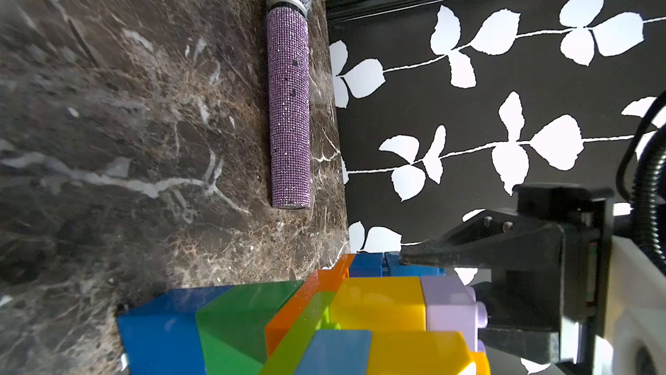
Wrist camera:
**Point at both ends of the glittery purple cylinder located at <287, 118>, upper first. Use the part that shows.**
<285, 5> and <290, 208>

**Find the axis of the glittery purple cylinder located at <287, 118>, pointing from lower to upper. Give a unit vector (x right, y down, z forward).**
(-0.02, -0.98, 0.18)

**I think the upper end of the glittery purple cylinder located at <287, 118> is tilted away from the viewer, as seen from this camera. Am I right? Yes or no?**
Yes

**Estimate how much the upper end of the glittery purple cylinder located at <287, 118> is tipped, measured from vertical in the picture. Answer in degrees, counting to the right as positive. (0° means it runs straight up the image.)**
-1

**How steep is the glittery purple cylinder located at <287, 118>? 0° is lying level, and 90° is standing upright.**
3°

